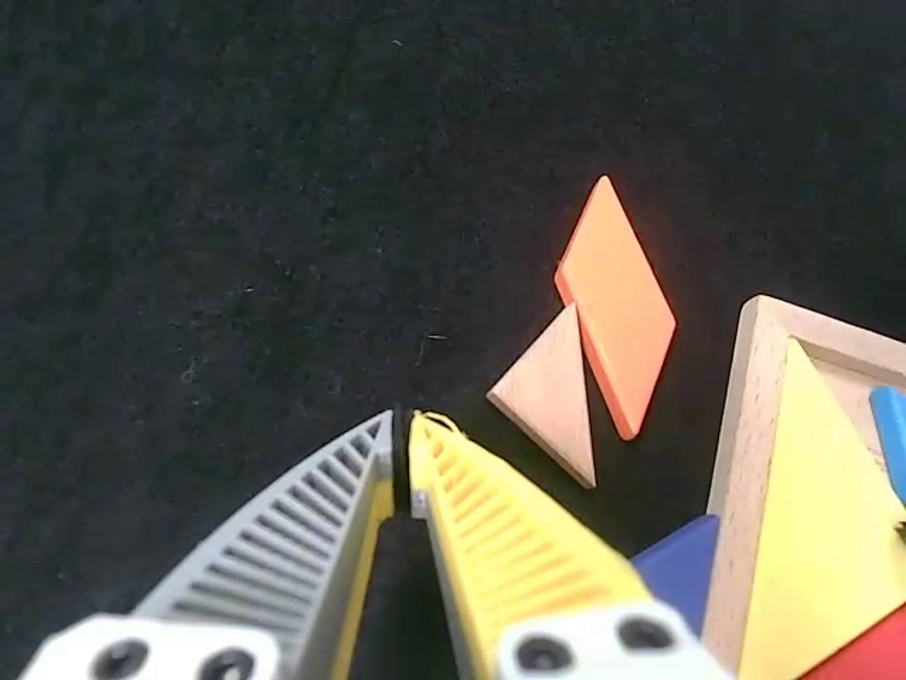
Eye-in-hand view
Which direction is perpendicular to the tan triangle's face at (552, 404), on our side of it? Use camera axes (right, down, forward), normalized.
[0.22, -0.24, -0.95]

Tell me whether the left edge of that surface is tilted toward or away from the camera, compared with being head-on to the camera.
toward

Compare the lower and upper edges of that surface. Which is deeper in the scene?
upper

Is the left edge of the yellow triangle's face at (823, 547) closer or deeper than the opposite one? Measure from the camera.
closer

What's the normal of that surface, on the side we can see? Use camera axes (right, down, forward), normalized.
[0.16, -0.31, -0.94]

